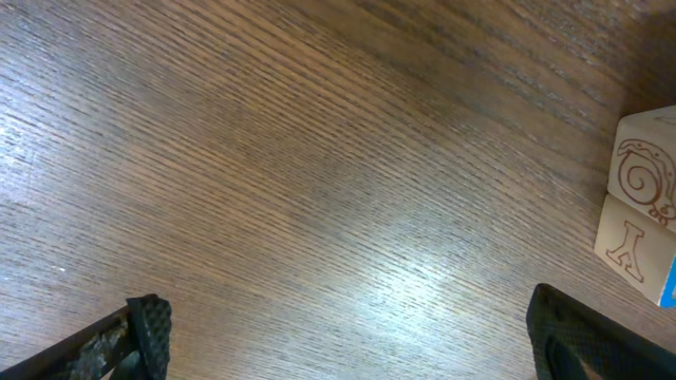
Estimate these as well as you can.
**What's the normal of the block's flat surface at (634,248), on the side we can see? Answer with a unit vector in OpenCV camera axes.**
(-0.98, 0.20, 0.04)

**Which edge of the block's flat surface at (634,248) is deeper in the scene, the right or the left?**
the left edge

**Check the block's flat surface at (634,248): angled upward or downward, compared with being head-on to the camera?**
downward

